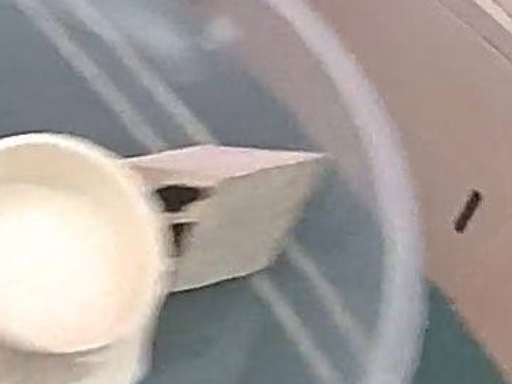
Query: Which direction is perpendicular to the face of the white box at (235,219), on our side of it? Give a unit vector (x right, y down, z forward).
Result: (0.55, 0.61, -0.57)
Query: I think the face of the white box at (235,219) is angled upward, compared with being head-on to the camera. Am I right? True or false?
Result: False
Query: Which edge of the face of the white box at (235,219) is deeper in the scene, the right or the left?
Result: Right
